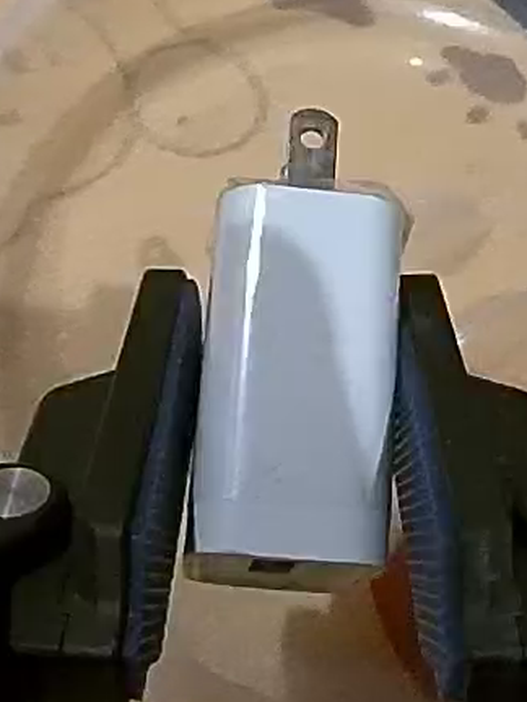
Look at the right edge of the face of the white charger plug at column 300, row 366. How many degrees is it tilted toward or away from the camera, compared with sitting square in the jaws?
8 degrees away from the camera
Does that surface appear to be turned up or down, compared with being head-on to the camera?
up
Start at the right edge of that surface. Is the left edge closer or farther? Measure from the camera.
closer
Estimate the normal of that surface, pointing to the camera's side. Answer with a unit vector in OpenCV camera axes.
[0.14, -0.31, -0.94]
